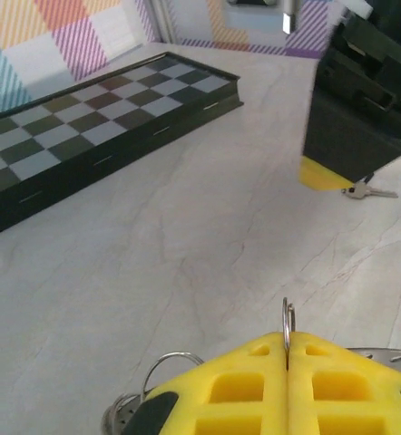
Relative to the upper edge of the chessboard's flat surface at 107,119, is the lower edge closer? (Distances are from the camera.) Yes
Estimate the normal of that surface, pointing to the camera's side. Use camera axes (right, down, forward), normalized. x=-0.21, y=-0.71, z=-0.67
